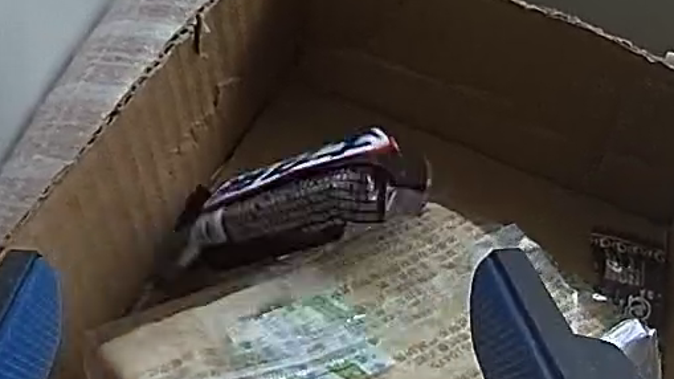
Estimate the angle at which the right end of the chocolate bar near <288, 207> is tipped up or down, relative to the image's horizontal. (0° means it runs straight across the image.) 20 degrees up
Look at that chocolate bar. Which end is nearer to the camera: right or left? the right end
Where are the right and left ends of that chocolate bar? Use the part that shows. <421, 156> and <153, 256>
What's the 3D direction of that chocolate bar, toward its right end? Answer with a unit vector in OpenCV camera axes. (0.89, -0.34, -0.32)
